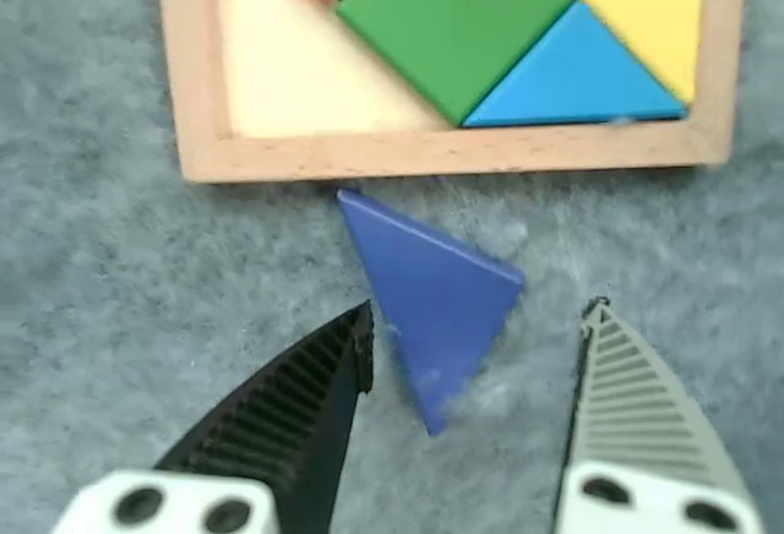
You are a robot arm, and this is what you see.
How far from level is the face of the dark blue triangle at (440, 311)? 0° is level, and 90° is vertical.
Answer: 0°
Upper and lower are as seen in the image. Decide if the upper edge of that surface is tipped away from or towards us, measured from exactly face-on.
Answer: towards
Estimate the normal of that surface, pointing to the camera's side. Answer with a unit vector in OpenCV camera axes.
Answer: [-0.01, 0.26, -0.97]
